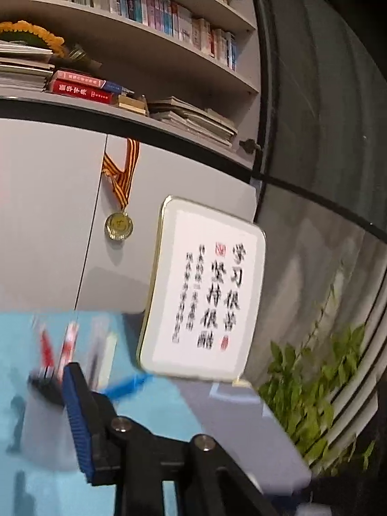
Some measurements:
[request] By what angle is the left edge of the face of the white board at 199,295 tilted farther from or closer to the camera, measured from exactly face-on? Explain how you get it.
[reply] Normal (right, down, forward): (0.47, -0.07, -0.88)
Result: 29 degrees closer to the camera
